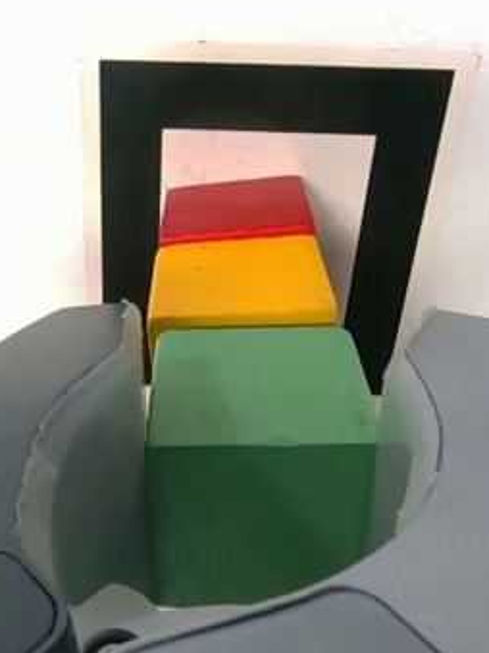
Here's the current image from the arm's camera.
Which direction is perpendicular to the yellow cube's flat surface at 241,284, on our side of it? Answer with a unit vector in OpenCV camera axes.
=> x=-0.02, y=-0.86, z=-0.51
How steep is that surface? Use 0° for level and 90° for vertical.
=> 87°
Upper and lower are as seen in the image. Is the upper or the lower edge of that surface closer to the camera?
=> the lower edge
